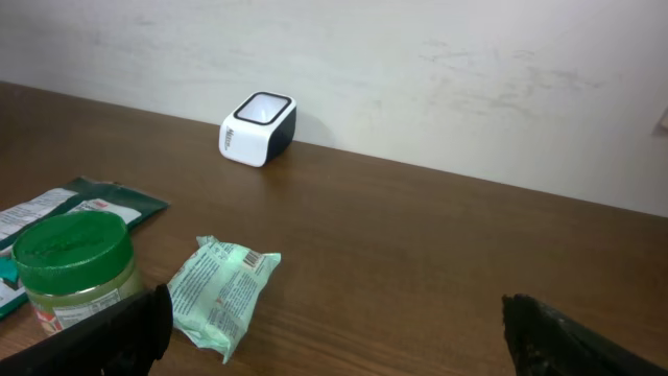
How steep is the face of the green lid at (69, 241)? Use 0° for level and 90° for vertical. 5°
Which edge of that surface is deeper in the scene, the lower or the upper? The upper edge
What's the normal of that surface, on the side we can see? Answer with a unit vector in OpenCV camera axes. (0.15, -0.82, -0.55)
